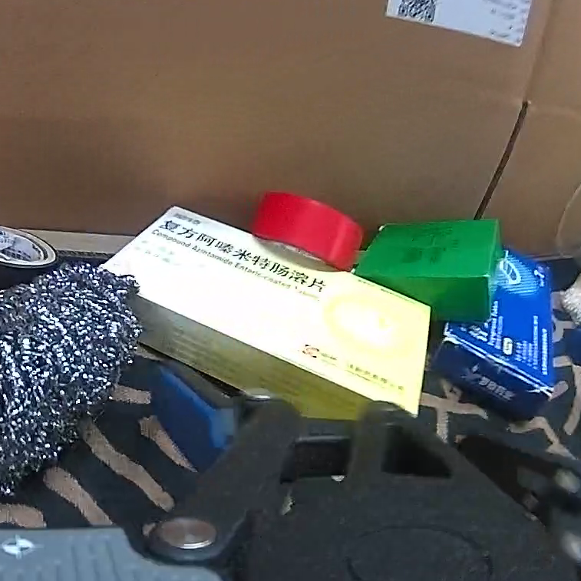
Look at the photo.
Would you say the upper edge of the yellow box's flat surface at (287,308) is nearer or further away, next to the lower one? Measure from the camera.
further away
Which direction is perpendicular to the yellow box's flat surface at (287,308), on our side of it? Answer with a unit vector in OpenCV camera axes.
[0.29, -0.78, -0.56]
